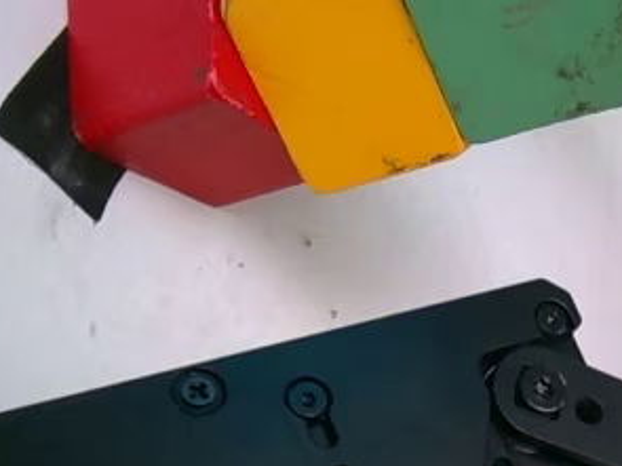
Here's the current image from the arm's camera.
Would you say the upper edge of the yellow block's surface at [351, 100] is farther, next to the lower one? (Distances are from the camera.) no
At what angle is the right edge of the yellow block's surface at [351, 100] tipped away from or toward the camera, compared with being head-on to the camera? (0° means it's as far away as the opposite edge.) 29 deg toward
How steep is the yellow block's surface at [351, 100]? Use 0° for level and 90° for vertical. 89 deg
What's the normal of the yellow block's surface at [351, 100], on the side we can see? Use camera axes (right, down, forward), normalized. [-0.49, 0.40, -0.78]
